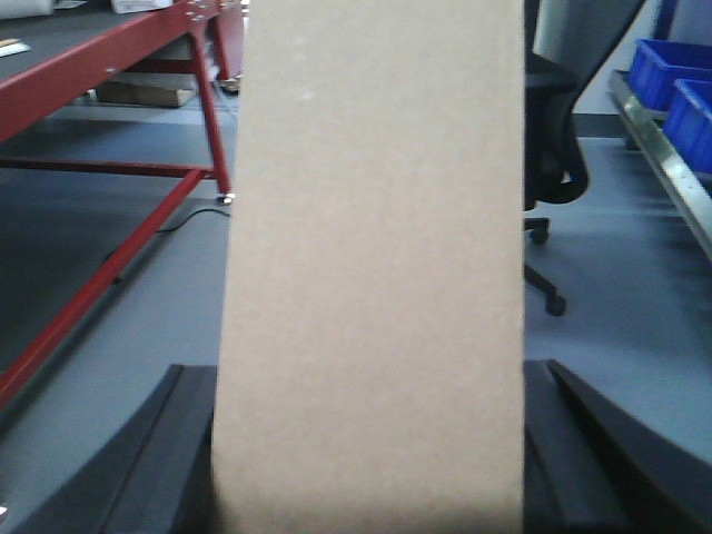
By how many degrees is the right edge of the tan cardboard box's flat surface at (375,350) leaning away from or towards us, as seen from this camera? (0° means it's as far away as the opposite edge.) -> 0°.
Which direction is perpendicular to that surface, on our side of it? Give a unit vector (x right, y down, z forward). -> [-0.03, -0.07, -1.00]
